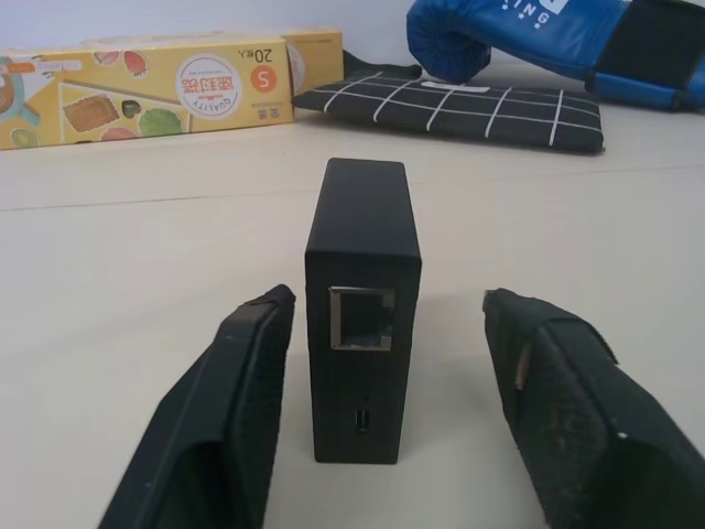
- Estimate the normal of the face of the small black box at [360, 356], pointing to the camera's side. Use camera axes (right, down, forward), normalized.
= x=-0.03, y=0.46, z=-0.89
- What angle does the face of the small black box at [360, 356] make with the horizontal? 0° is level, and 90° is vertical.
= 85 deg.
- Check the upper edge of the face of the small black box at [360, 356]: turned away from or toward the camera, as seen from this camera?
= Toward.
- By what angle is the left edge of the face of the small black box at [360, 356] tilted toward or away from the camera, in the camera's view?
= 1 deg away.
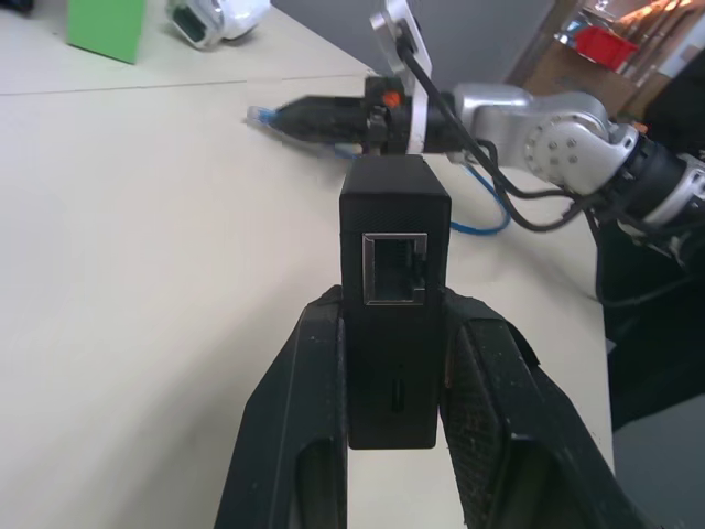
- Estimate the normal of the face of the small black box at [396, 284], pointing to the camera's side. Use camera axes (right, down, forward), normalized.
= x=-0.03, y=0.15, z=-0.99
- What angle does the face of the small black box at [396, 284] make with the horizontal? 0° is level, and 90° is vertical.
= 63 deg.
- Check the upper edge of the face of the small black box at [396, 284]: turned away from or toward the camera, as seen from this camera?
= Toward.
